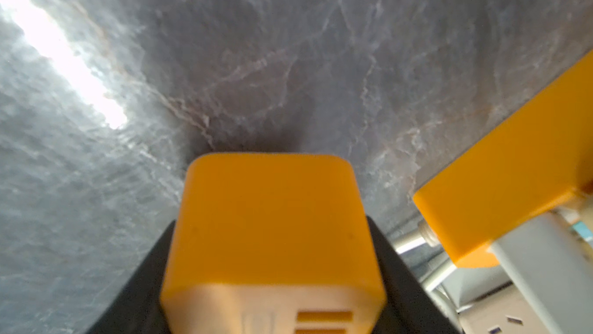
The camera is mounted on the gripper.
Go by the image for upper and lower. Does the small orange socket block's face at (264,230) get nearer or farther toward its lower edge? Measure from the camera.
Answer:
nearer
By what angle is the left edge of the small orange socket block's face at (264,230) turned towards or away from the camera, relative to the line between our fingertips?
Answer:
2 degrees towards the camera
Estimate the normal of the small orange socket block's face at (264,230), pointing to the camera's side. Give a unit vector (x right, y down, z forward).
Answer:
[0.12, -0.54, -0.83]
